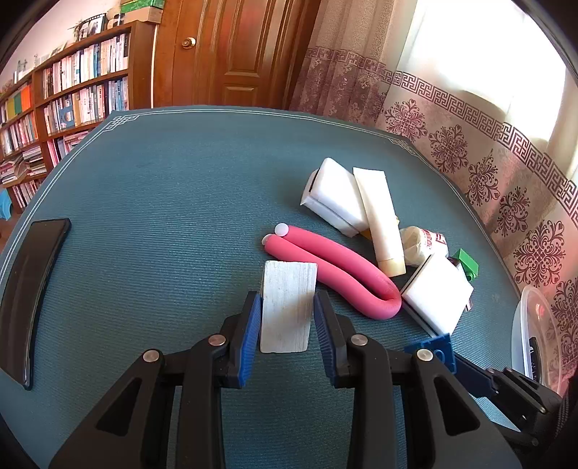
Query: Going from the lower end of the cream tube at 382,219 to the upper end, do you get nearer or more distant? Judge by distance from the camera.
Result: More distant
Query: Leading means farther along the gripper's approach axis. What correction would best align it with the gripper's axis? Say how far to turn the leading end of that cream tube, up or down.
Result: Turn it down by 59 degrees
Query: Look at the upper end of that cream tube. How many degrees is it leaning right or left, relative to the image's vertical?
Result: Left by 13 degrees
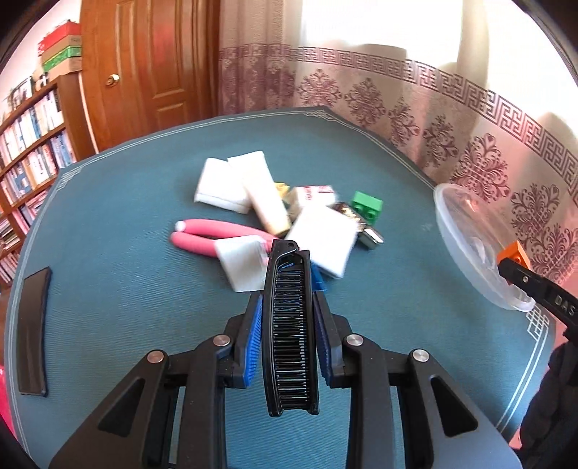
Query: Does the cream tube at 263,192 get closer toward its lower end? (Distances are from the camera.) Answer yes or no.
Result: Yes
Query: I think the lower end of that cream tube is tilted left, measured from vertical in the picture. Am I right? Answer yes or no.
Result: No
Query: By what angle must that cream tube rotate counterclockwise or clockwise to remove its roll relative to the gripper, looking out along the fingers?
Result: Turn it clockwise by 26 degrees
